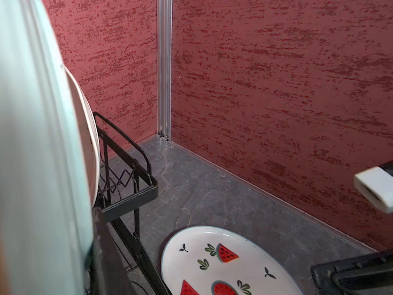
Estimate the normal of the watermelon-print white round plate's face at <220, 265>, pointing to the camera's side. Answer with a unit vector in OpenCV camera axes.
x=0.11, y=-0.81, z=-0.58
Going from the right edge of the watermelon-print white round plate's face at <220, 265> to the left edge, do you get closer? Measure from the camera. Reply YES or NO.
YES
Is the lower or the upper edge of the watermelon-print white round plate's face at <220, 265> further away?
The upper edge.
